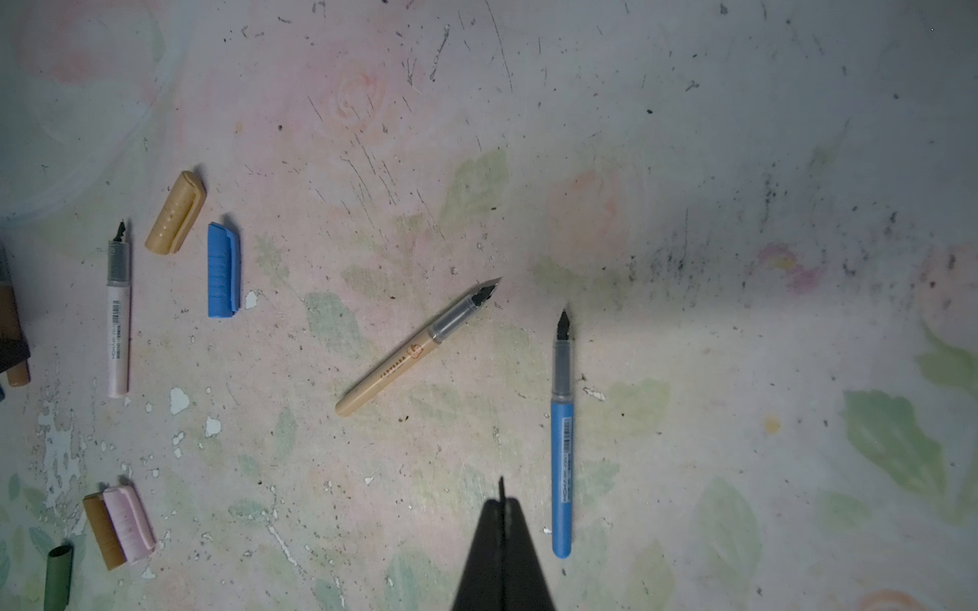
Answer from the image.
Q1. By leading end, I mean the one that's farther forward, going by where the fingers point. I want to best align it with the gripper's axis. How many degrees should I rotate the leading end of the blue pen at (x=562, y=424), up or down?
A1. turn it 65° down

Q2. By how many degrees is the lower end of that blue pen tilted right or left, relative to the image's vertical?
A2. 0°

